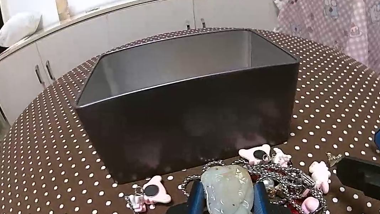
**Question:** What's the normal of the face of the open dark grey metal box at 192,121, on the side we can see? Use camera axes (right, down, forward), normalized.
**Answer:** x=0.18, y=0.52, z=-0.84

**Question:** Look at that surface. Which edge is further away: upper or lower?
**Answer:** Lower

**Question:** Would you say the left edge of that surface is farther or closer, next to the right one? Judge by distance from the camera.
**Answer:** Closer

